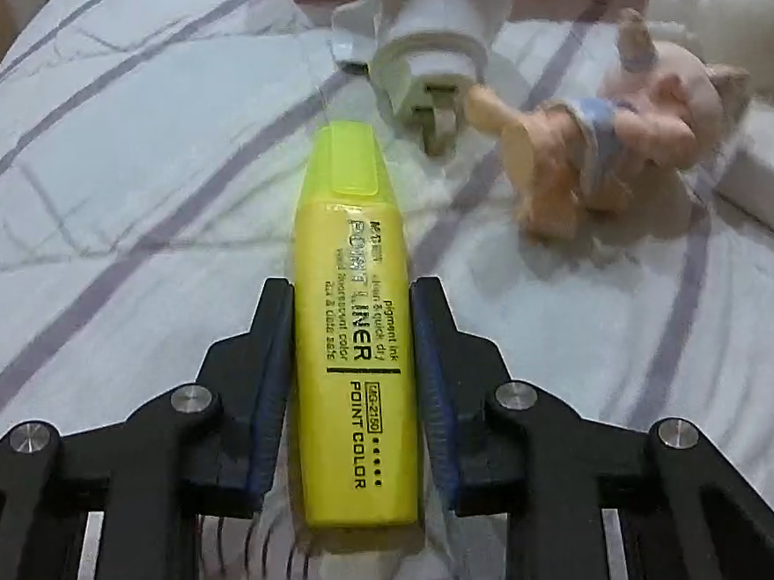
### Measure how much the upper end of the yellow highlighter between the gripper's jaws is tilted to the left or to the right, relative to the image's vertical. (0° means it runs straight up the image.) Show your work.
Ends: upper x=343, y=122; lower x=357, y=527
Result: Left by 2°

